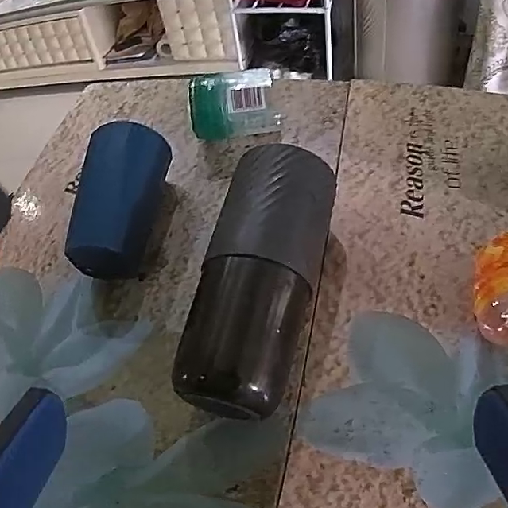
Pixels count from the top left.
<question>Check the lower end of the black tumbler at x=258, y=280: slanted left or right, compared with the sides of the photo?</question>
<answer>Left</answer>
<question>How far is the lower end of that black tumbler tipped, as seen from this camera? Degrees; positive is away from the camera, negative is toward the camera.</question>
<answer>-22</answer>
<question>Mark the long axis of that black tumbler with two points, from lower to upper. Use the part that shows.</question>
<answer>x=216, y=413 and x=299, y=147</answer>
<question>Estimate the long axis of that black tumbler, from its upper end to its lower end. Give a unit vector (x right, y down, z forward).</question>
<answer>(-0.28, 0.87, -0.39)</answer>
